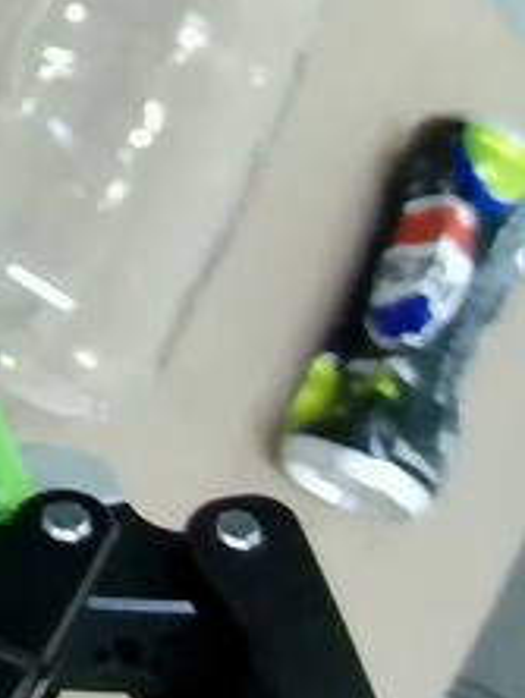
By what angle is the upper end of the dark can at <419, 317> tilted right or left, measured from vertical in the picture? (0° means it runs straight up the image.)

22 degrees right

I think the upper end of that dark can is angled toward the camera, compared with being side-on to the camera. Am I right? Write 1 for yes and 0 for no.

0

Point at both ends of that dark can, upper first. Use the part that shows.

<488, 124> and <333, 504>

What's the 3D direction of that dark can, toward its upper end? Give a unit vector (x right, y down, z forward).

[0.43, -0.86, 0.25]

